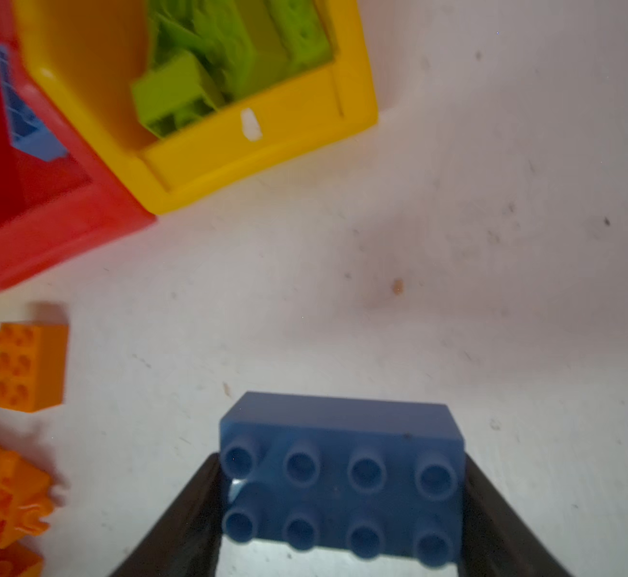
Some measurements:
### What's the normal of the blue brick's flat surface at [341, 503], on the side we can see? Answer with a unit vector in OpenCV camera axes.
(-0.13, 0.04, -0.99)

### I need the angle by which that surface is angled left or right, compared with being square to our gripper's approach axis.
6° left

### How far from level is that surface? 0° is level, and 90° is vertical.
9°

